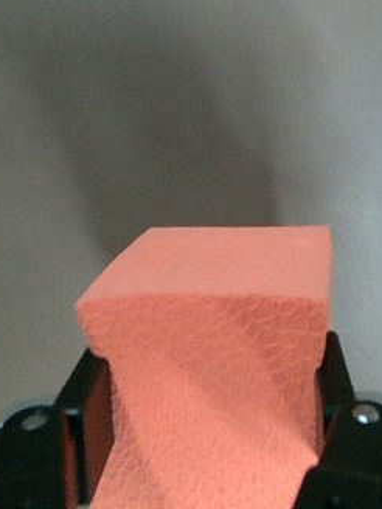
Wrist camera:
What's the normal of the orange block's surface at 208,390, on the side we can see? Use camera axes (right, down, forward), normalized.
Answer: [-0.18, 0.30, -0.94]
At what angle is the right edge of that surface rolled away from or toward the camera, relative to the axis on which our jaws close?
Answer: toward the camera by 5 deg
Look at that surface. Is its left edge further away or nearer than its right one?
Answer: further away
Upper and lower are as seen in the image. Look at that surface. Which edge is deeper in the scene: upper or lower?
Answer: the lower edge
